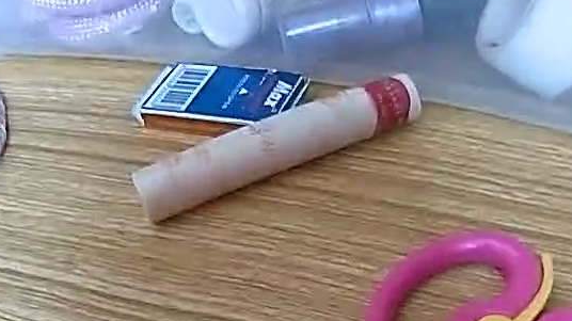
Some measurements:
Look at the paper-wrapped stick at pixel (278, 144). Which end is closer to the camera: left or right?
Left.
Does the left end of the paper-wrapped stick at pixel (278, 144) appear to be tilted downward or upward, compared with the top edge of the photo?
Down.
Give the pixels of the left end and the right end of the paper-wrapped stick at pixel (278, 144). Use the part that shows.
(141, 204) and (417, 92)
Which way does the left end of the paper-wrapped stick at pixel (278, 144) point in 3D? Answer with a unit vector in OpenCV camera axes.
x=-0.91, y=0.37, z=-0.16
